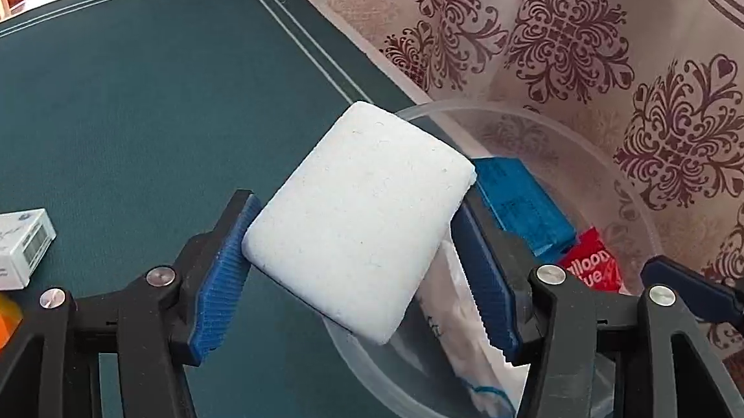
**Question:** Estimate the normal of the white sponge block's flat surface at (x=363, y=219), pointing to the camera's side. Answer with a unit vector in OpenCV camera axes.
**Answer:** x=0.12, y=-0.35, z=-0.93

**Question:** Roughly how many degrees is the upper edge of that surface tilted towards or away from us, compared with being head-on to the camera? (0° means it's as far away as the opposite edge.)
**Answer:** Away by 19°.

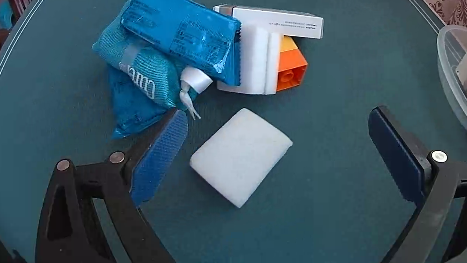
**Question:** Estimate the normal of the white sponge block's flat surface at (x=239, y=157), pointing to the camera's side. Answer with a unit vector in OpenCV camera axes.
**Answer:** x=-0.01, y=-0.36, z=-0.93

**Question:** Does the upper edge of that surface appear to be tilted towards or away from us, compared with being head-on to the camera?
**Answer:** Away.

